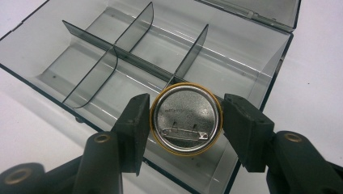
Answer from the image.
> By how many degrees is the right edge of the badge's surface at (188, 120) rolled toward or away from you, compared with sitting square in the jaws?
6° toward me
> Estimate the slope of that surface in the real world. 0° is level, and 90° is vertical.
17°
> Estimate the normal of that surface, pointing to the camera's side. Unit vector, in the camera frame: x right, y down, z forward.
x=-0.09, y=-0.11, z=-0.99
